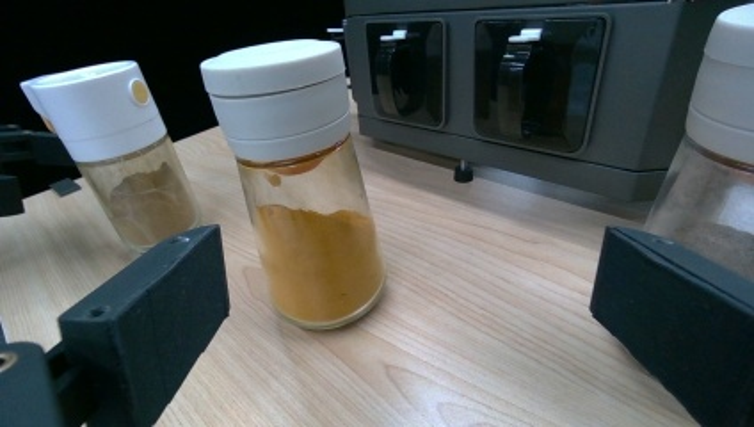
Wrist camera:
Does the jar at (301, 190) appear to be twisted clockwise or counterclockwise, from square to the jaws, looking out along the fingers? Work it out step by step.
Ends: lower (340, 326); upper (260, 44)
Axis, upper to lower (right, down, forward): [0.15, 0.84, 0.52]
Fingers: [-0.01, -0.31, 0.95]
Result: counterclockwise
